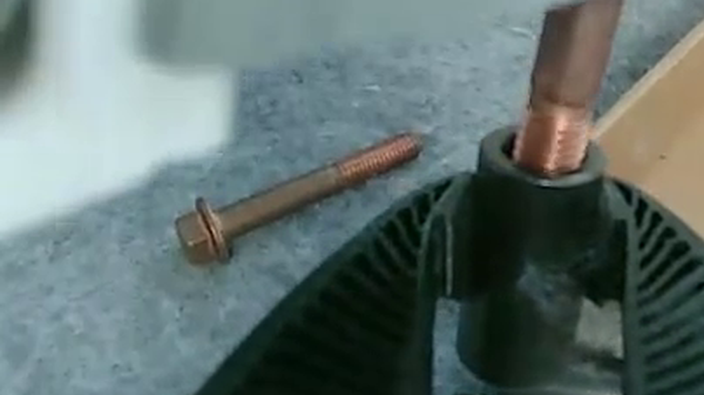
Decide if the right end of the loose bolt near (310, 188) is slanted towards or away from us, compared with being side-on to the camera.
away from us
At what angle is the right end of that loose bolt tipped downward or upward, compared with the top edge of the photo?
24 degrees upward
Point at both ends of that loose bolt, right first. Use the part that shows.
(425, 138) and (181, 245)
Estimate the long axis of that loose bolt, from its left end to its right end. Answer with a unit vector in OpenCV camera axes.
(0.87, -0.39, 0.29)
